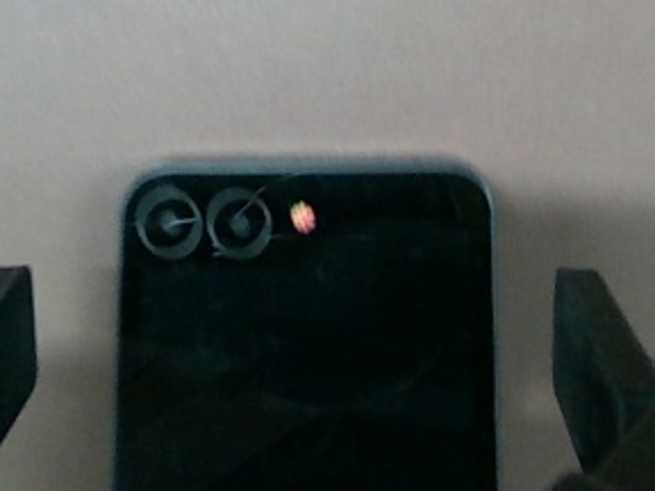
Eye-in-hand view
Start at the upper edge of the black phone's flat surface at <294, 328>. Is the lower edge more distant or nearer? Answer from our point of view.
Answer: more distant
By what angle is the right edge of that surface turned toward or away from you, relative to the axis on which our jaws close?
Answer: 0 deg
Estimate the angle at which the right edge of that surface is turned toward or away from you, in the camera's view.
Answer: 4 deg toward me
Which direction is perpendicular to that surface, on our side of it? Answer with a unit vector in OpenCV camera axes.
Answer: (-0.03, 0.15, -0.99)
